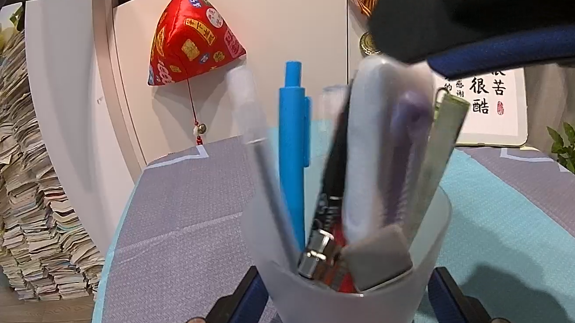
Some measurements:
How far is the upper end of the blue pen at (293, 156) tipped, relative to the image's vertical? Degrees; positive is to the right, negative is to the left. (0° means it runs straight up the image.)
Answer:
-1
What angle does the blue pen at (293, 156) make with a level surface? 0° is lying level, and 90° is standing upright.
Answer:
68°
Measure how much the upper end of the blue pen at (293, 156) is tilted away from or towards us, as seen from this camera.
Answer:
Towards us by 7°
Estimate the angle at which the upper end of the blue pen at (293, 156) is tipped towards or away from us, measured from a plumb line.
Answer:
Away from us by 21°
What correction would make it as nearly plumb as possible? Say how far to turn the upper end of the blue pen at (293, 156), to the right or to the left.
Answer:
Turn it to the left by 6°
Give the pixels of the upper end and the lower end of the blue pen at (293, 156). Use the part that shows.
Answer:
(294, 61) and (297, 251)
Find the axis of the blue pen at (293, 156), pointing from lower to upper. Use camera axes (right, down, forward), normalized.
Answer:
x=-0.03, y=-0.99, z=-0.13
